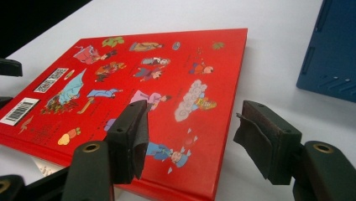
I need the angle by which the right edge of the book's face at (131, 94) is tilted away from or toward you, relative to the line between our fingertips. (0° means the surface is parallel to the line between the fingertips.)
14° toward
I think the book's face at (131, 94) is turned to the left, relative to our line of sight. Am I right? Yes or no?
yes
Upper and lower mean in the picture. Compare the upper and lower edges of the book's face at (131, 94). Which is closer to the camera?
lower
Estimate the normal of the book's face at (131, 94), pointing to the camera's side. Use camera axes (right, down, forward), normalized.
[-0.24, -0.65, -0.72]
